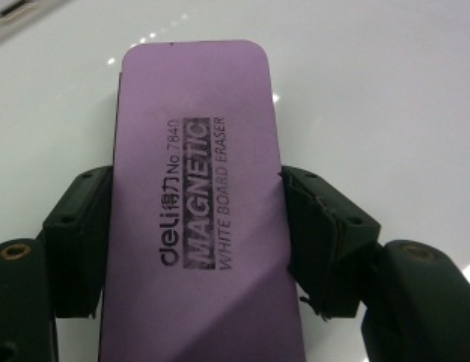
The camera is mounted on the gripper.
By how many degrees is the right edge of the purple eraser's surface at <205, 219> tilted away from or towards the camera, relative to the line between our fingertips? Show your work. Normal (right, down, forward): (0.16, -0.35, -0.92)
Line between the fingertips: (0.98, 0.00, 0.21)
Result: Towards by 2°.
